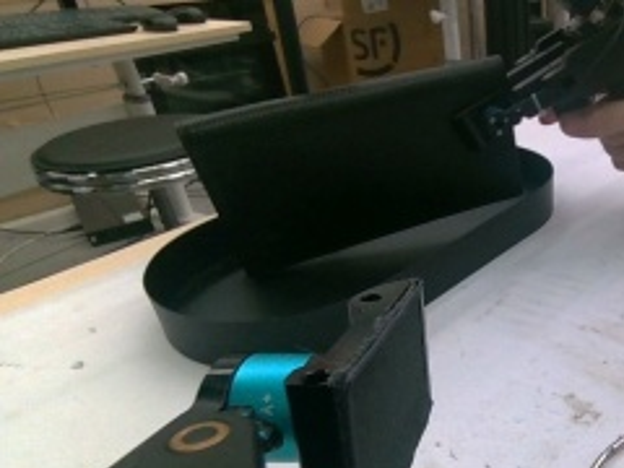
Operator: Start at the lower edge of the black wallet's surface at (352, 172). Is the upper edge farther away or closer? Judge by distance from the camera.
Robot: closer
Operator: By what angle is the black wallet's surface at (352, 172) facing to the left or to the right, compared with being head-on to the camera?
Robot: 9 deg right
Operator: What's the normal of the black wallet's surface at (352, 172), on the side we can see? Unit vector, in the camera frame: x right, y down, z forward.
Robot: [0.10, 0.43, -0.90]
